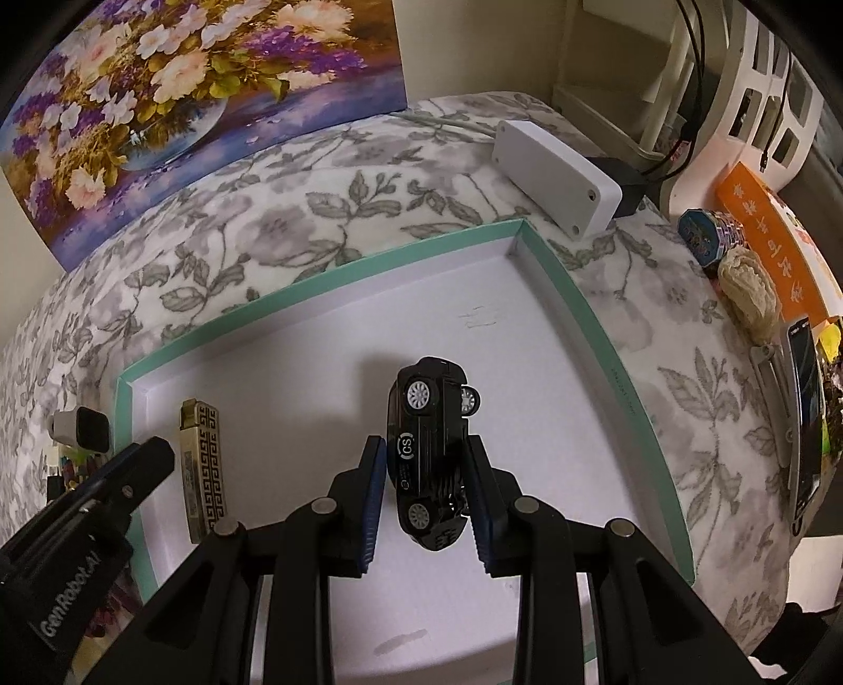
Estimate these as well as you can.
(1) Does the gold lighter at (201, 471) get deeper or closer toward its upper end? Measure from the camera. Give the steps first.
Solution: Ends: upper (199, 399); lower (210, 543)
Axis, lower to upper (right, down, forward): (-0.22, -0.87, 0.45)
Result: deeper
